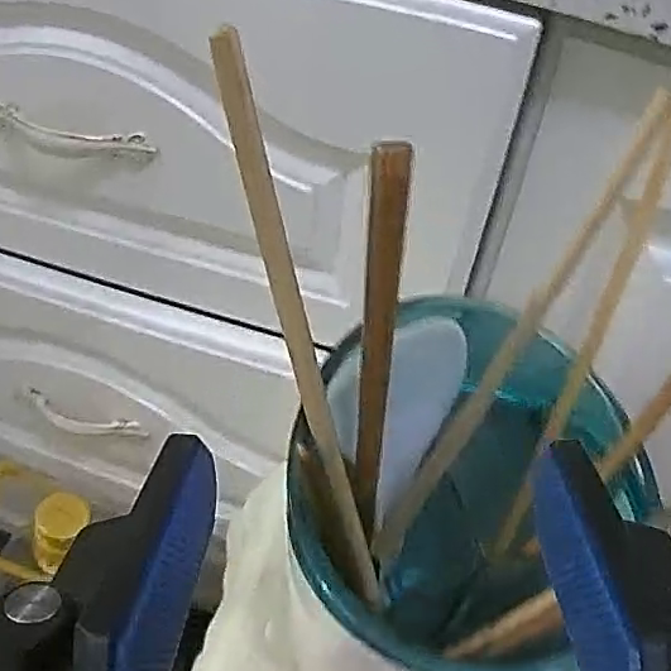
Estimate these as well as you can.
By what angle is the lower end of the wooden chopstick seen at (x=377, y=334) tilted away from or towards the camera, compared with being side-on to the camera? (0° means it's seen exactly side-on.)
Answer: Away from the camera by 32°.
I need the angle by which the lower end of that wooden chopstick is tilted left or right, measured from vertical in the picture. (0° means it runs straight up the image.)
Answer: Left by 5°.
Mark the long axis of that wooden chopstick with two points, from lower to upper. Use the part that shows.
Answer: (x=362, y=527) and (x=392, y=141)
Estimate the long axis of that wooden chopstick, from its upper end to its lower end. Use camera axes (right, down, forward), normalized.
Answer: x=-0.04, y=0.86, z=0.51
